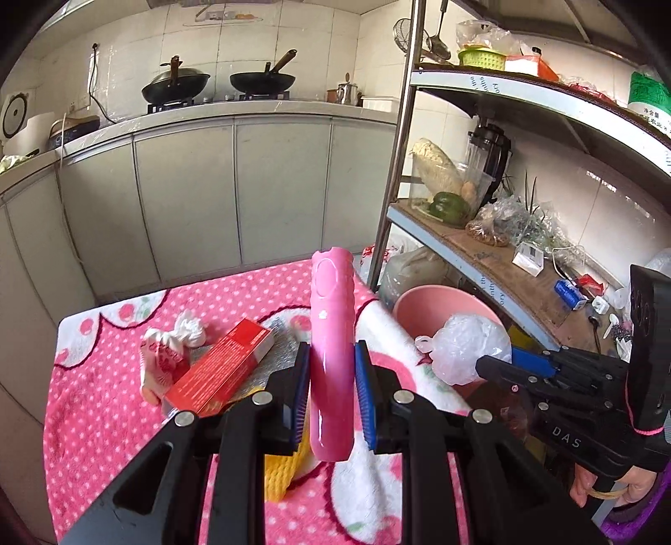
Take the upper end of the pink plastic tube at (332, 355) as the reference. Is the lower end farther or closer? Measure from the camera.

Closer

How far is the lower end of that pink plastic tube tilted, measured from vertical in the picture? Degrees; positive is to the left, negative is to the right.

0

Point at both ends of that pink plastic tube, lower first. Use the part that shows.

(331, 461) and (332, 247)

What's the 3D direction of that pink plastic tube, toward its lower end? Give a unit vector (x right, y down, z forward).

x=0.00, y=0.89, z=-0.46

